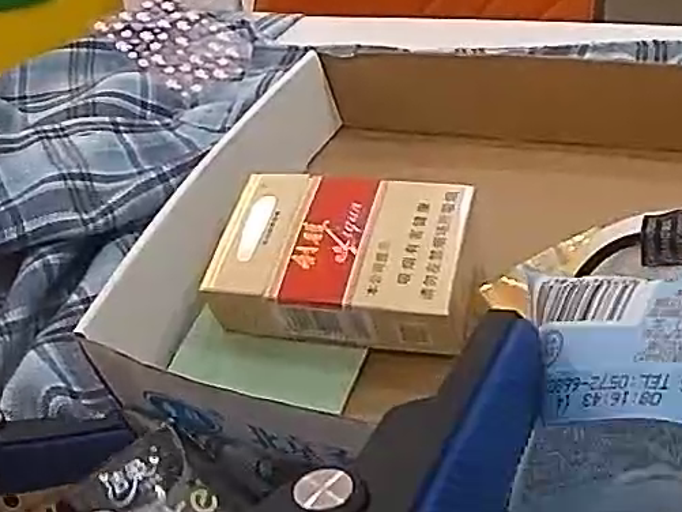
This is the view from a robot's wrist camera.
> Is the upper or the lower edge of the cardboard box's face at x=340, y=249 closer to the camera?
Lower.
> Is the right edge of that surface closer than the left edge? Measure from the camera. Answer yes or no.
Yes.
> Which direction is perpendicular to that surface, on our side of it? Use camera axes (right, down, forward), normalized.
x=-0.24, y=-0.64, z=-0.73
